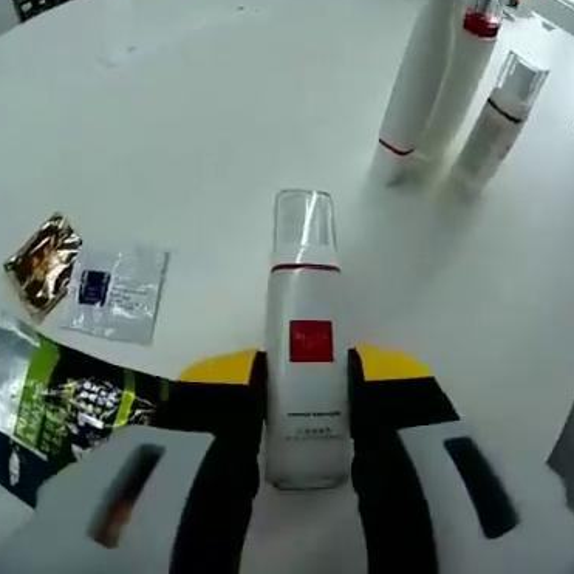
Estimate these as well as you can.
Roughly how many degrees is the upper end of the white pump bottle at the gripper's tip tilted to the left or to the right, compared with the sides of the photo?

Left by 3 degrees

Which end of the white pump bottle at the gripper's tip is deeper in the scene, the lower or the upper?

Upper

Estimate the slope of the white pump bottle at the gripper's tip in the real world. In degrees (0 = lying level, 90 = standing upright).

0 degrees

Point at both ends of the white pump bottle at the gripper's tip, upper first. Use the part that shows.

[298, 190] and [313, 488]

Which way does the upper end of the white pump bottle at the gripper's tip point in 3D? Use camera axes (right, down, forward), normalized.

[-0.02, -0.91, 0.41]

